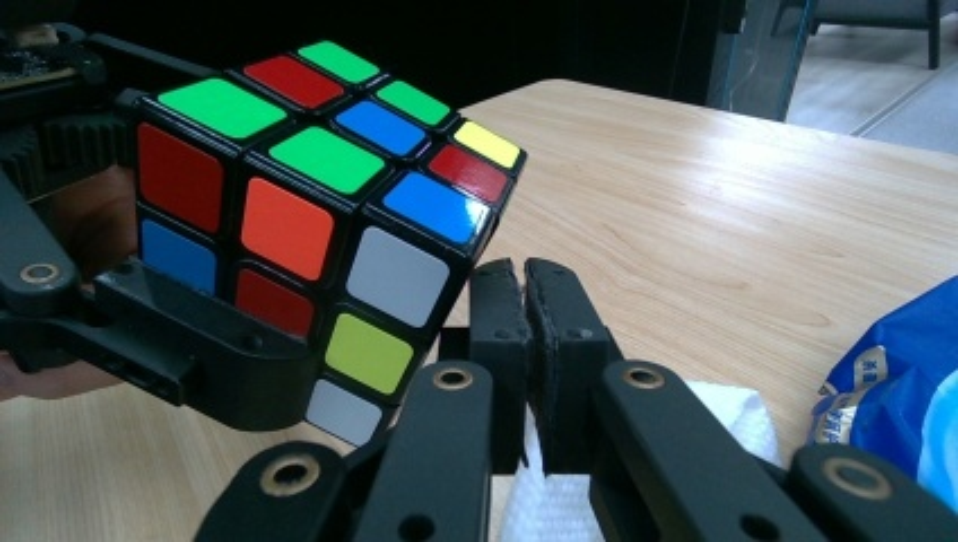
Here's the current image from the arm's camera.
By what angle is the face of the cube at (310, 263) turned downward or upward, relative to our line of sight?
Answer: Down by 29°
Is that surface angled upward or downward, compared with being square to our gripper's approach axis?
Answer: Down
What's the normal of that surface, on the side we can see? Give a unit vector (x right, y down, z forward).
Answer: (-0.07, 0.47, -0.88)
